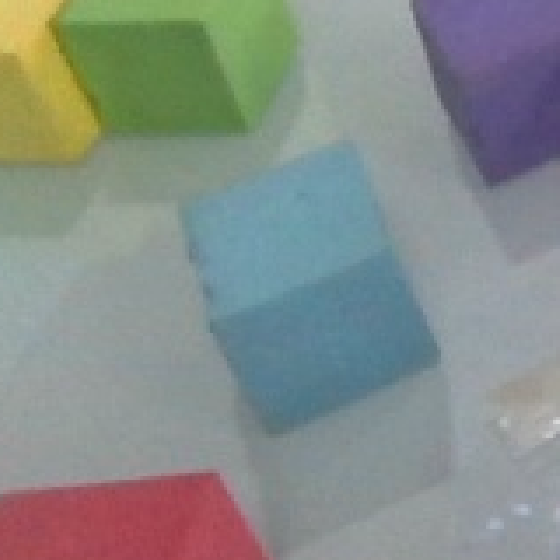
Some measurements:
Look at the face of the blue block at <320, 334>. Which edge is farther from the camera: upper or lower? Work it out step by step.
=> Normal (right, down, forward): [0.24, 0.65, -0.72]
Result: The lower edge.
